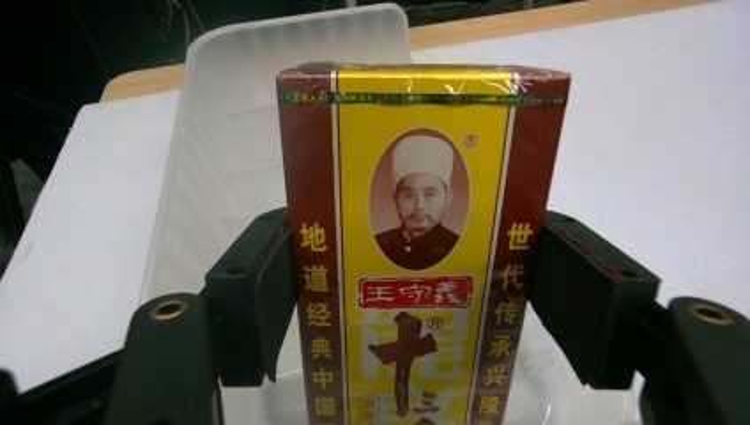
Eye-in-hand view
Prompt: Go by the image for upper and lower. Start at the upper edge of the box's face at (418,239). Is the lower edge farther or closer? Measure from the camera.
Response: farther

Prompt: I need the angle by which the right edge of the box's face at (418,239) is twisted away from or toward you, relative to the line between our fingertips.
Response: 1 degree away

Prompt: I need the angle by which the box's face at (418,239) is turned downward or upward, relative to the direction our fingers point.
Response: 2 degrees down

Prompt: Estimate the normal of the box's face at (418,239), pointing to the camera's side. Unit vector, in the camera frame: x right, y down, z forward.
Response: [0.02, 0.35, -0.94]

